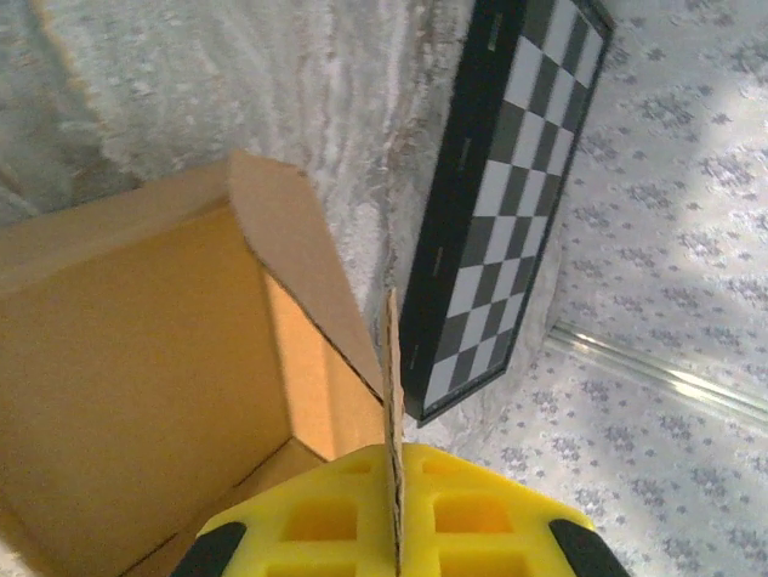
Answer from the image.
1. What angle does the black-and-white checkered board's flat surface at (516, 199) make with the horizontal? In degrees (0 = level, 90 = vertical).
0 degrees.
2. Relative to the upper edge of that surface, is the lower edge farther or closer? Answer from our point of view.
Farther.
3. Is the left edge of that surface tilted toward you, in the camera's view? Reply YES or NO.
YES
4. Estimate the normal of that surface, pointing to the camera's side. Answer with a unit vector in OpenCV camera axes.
(0.77, 0.34, -0.54)
